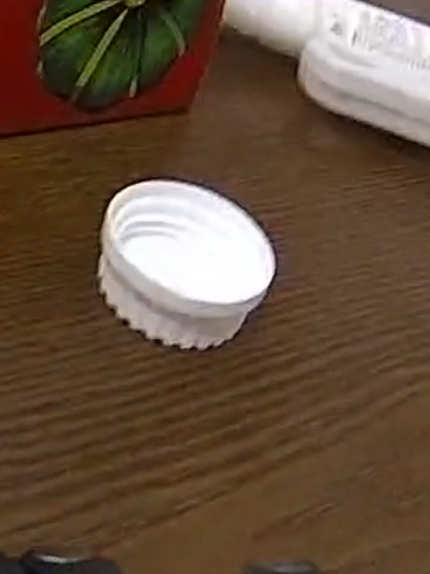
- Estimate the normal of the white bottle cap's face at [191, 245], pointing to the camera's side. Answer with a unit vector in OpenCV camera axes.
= [0.34, -0.67, -0.66]
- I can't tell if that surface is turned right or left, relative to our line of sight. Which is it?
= right
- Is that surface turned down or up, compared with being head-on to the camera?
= up
